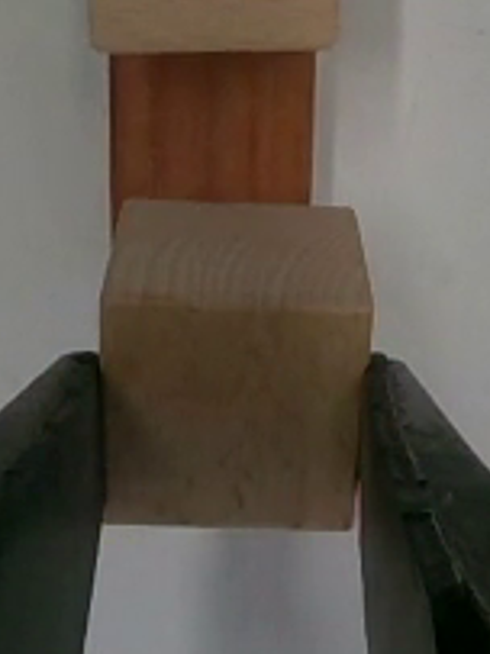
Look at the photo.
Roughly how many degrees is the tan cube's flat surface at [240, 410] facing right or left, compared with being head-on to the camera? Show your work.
Normal (right, down, forward): x=-0.04, y=0.42, z=-0.91
Result: 3° left

